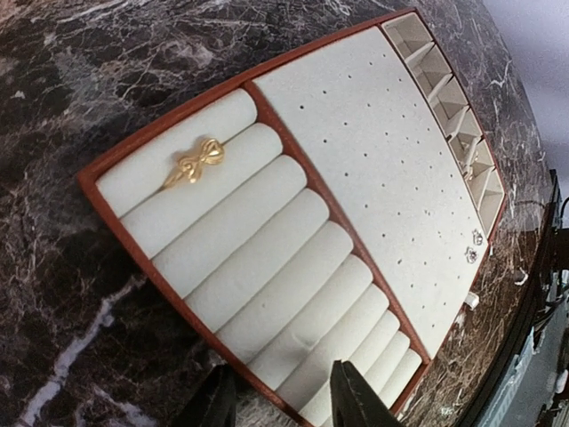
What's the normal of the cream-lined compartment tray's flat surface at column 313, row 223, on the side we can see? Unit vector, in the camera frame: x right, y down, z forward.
(0.48, -0.08, -0.88)

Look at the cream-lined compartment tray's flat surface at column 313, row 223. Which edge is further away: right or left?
The right edge.

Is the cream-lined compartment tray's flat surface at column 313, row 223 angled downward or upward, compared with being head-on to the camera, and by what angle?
Upward by 3 degrees.

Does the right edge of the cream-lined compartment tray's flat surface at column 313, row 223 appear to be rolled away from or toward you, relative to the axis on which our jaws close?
Away from me.

